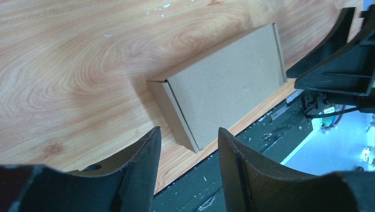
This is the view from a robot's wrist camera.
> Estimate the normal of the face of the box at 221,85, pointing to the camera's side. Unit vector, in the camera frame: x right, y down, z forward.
[0.51, 0.12, -0.85]
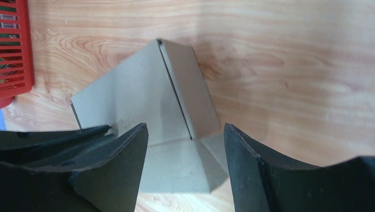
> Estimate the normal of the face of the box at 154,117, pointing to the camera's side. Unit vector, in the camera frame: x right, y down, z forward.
[-0.52, 0.17, -0.84]
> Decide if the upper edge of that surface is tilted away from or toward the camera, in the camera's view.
Toward the camera.
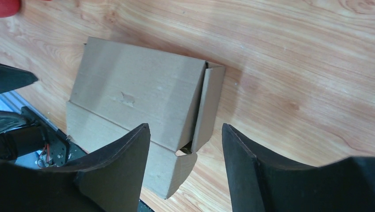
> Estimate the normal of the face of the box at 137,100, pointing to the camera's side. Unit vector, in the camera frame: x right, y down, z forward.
[-0.41, -0.05, -0.91]
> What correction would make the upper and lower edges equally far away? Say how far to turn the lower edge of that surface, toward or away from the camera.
Turn it away from the camera by 6°.
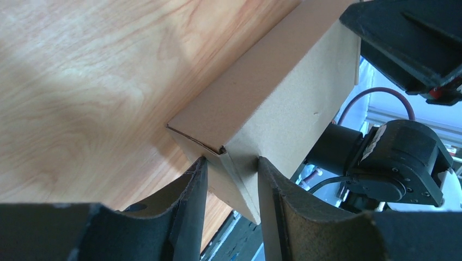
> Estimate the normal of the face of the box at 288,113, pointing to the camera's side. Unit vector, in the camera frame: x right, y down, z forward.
[0.70, 0.27, -0.66]
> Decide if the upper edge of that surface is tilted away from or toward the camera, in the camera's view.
Toward the camera.
